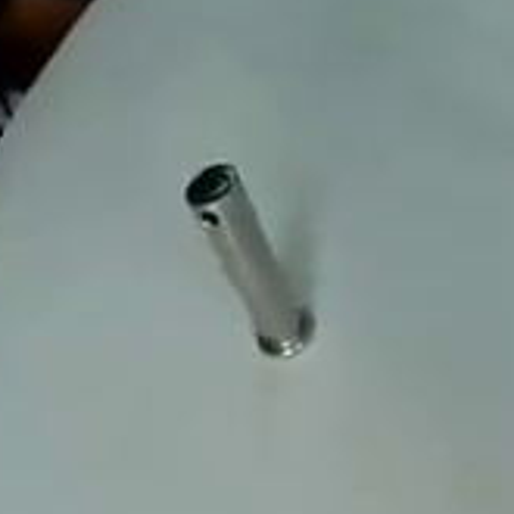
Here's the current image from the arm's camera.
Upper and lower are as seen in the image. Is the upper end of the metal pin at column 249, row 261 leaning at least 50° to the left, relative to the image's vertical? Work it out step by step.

Ends: upper column 204, row 169; lower column 297, row 352
Result: No.

